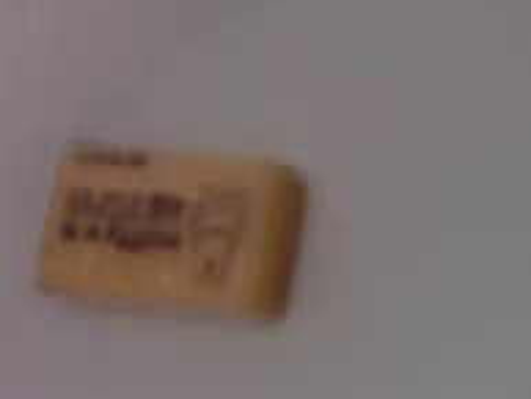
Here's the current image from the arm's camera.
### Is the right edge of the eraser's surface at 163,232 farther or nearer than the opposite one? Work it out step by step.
Normal (right, down, forward): (-0.36, -0.23, -0.90)
Result: nearer

